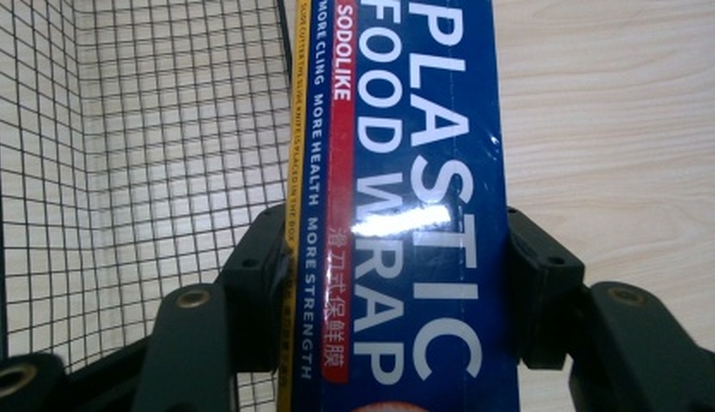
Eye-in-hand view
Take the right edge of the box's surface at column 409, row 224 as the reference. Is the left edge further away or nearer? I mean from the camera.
Nearer

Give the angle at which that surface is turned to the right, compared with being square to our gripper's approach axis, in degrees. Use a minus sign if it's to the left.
8

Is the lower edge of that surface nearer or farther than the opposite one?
Nearer

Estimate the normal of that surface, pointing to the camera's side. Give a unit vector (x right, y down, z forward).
x=0.14, y=-0.23, z=-0.96

